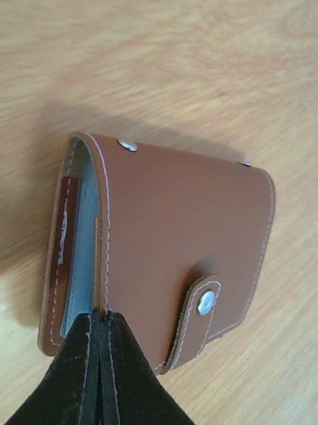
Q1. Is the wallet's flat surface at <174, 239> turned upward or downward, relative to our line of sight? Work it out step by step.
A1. Normal (right, down, forward): [0.76, 0.08, -0.64]
Result: Downward.

